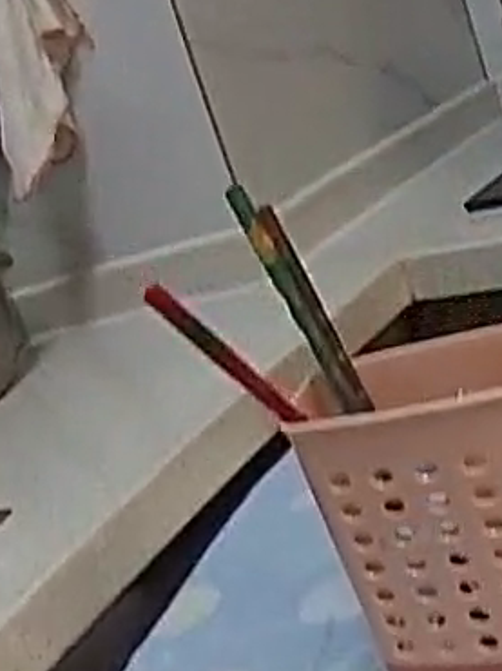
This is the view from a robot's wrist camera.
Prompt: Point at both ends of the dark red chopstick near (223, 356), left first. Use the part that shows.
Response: (145, 287) and (303, 424)

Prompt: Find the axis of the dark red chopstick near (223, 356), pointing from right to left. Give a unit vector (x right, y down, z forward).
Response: x=-0.71, y=-0.63, z=-0.32

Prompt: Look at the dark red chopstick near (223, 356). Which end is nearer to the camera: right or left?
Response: The left end.

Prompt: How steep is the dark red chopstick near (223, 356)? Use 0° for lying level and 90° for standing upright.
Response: 64 degrees.

